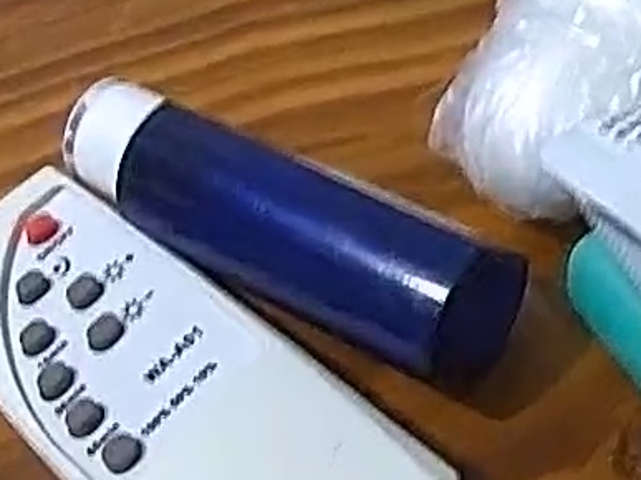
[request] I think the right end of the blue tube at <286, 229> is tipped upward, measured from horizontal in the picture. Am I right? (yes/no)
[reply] No.
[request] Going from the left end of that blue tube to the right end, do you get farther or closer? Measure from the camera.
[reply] Closer.
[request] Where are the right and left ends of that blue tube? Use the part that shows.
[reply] <509, 336> and <68, 119>
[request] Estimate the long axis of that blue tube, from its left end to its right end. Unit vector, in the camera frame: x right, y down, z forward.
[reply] x=0.78, y=0.37, z=-0.50
